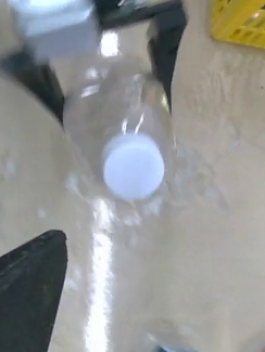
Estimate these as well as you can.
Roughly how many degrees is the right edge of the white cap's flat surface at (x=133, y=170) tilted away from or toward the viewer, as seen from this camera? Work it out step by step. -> Normal (right, down, forward): x=0.19, y=0.43, z=-0.88
Result: 12° away
